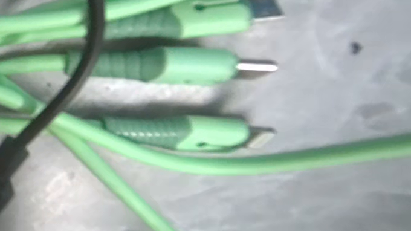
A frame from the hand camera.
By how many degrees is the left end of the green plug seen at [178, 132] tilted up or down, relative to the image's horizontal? 3 degrees up
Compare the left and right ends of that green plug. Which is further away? The right end
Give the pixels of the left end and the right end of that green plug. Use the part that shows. [100, 128] and [273, 137]
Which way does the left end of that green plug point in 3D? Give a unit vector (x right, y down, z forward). x=-0.82, y=-0.02, z=-0.57
